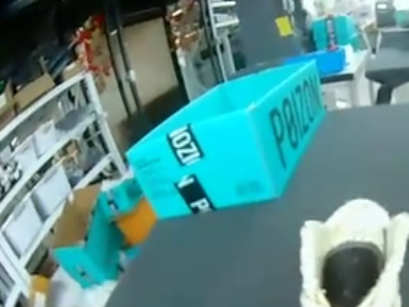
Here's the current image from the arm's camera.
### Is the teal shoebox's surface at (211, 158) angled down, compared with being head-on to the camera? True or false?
true

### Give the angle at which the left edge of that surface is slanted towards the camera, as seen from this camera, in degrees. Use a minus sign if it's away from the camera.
-30

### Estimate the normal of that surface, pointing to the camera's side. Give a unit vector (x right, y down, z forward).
x=-0.46, y=0.46, z=-0.76

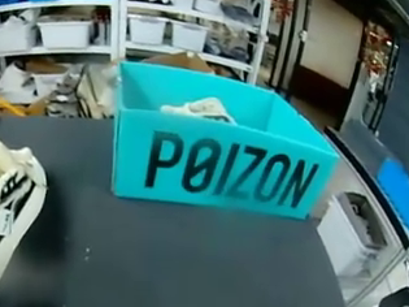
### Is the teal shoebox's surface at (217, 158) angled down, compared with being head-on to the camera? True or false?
true

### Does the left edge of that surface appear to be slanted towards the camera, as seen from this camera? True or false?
true

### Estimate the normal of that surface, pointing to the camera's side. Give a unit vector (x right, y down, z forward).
x=0.22, y=0.53, z=-0.82

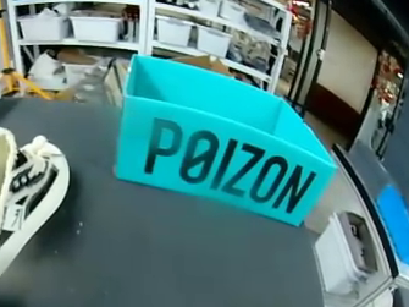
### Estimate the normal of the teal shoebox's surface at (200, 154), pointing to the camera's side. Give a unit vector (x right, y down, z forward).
x=0.10, y=0.54, z=-0.84

